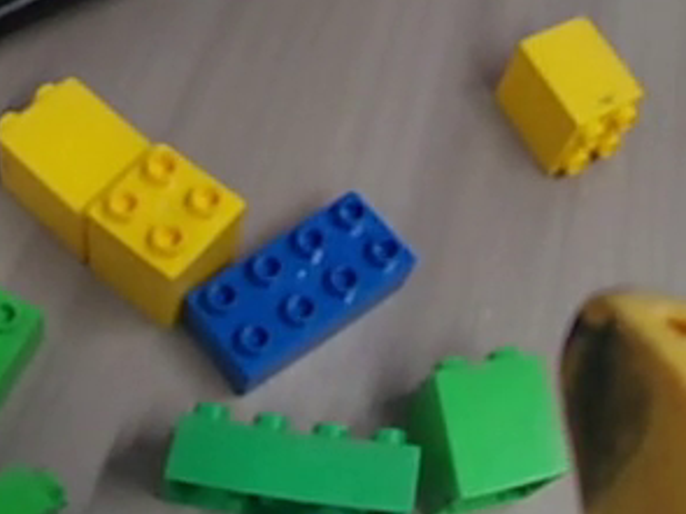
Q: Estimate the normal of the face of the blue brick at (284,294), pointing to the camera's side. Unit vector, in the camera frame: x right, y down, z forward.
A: [0.20, -0.41, -0.89]
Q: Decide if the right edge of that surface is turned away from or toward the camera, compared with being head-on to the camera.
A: Away from the camera.
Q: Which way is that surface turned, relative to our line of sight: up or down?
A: Up.
